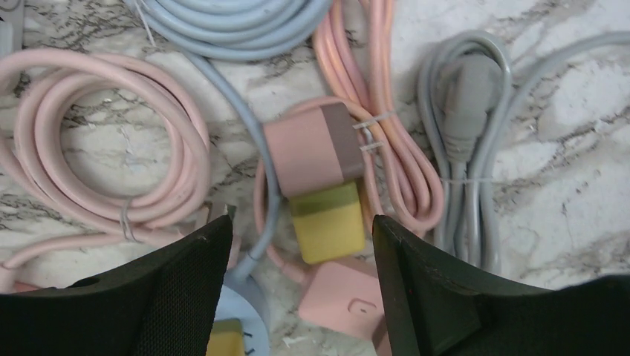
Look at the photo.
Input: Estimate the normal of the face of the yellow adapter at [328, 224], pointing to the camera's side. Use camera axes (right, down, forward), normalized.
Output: x=0.12, y=0.19, z=-0.97
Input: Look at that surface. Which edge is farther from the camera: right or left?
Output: Right.
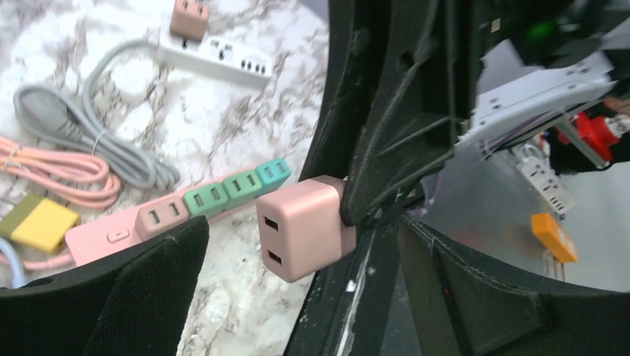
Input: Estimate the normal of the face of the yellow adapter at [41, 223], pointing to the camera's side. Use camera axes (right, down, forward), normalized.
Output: x=0.49, y=-0.38, z=-0.79
